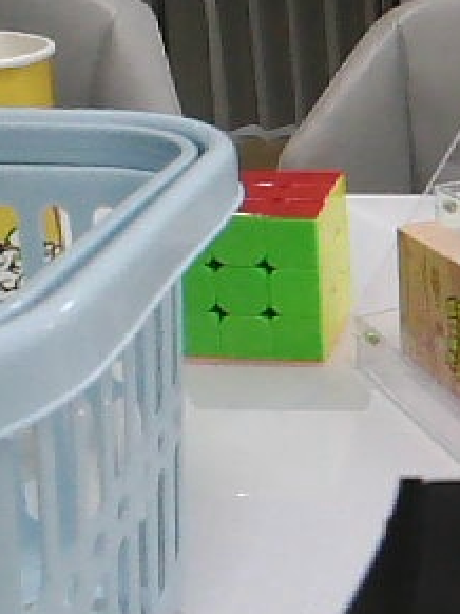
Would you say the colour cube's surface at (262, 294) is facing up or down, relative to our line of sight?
down
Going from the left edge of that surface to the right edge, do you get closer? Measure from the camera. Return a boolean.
true
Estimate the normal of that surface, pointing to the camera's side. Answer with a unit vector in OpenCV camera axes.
(-0.23, 0.43, -0.87)
